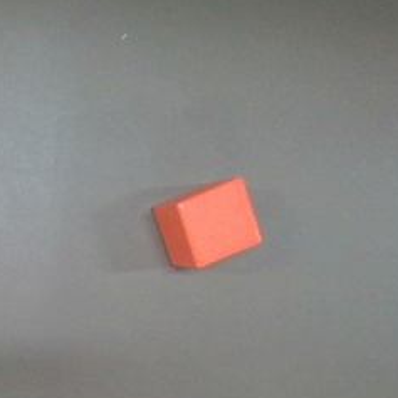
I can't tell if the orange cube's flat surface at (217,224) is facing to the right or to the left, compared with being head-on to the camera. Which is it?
Right.
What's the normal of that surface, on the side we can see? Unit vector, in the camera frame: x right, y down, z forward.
x=0.39, y=-0.06, z=-0.92
